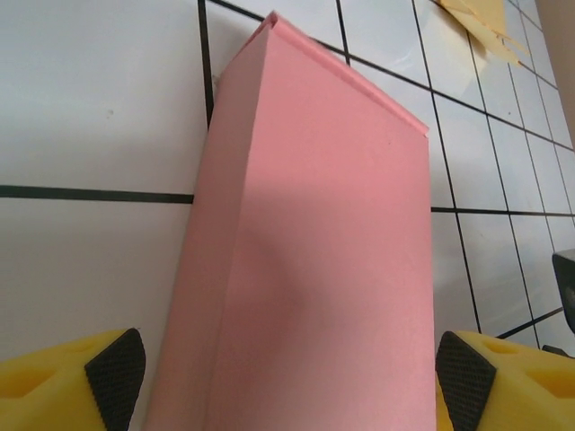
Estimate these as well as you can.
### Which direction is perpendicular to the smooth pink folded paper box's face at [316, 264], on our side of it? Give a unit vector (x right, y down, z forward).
x=0.61, y=-0.19, z=-0.77

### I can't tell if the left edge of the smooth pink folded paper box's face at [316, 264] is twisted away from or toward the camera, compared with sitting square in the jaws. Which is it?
toward the camera

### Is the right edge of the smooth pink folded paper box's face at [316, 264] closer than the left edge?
no

